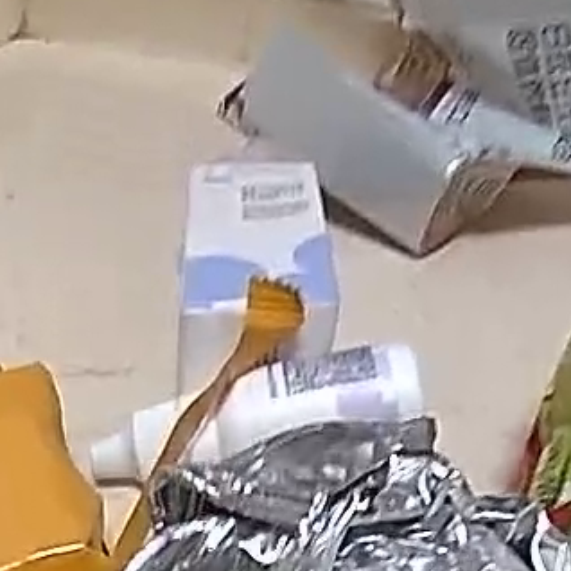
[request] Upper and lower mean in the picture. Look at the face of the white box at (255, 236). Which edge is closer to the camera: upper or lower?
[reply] Lower.
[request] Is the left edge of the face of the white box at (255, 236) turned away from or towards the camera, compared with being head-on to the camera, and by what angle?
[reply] 5 degrees towards.
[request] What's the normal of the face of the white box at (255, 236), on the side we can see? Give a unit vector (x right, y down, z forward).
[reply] (0.05, -0.88, -0.48)
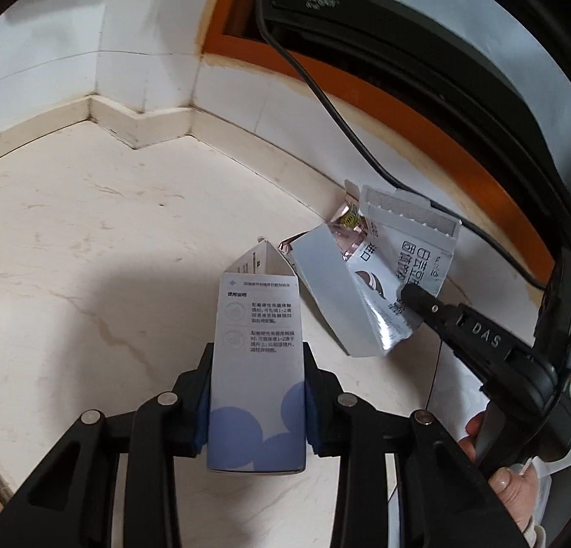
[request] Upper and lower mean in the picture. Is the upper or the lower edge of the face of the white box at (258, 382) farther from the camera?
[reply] Upper.
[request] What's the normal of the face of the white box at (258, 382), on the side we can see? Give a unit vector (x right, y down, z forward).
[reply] (0.14, -0.54, -0.83)
